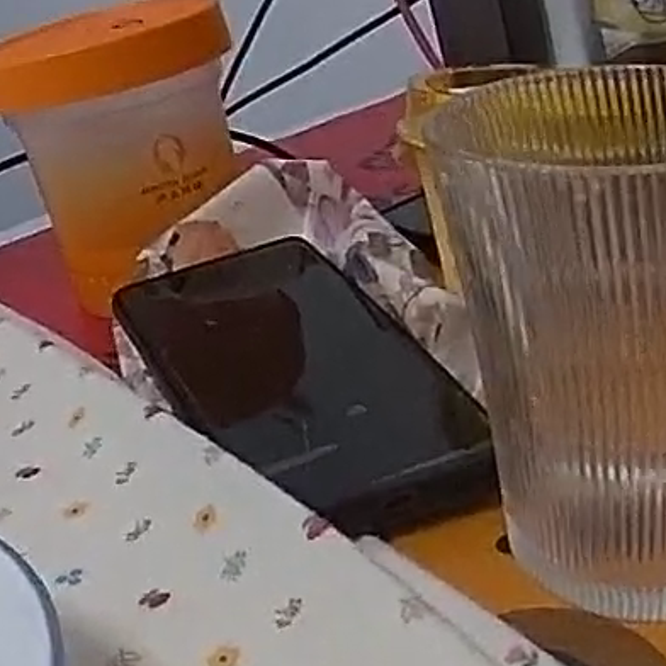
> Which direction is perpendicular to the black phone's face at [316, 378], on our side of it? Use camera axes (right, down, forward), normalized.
(-0.12, -0.90, -0.43)
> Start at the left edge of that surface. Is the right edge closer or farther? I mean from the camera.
Closer
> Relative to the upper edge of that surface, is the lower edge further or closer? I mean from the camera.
Closer
